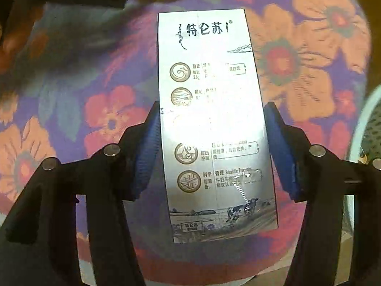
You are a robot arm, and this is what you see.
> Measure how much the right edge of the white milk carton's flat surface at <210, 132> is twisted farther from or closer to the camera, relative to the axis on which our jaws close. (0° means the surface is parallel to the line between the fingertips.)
farther from the camera by 4°
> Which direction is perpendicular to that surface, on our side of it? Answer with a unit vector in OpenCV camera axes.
(-0.04, -0.02, -1.00)
